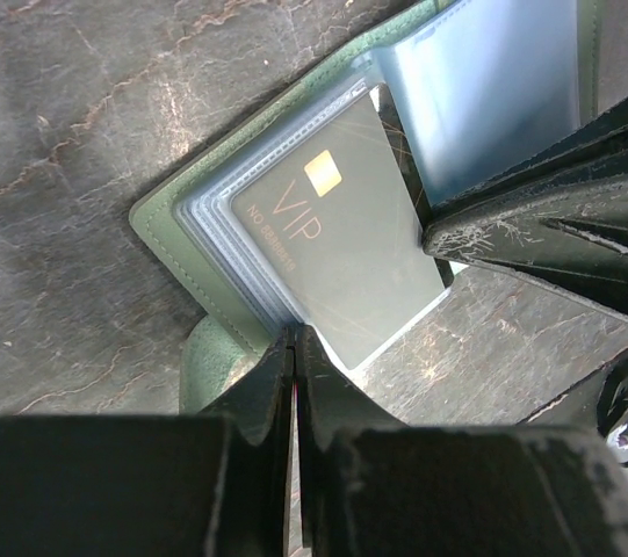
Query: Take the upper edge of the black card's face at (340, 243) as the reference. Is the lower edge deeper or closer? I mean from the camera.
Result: deeper
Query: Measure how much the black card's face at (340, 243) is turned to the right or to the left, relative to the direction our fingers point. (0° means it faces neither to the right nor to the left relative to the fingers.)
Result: right by 31 deg
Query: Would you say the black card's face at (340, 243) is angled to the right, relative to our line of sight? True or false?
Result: true
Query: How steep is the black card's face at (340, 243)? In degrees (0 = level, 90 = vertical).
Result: 1 deg
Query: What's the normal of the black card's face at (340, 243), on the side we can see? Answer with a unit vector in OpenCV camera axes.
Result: (0.51, 0.40, -0.76)
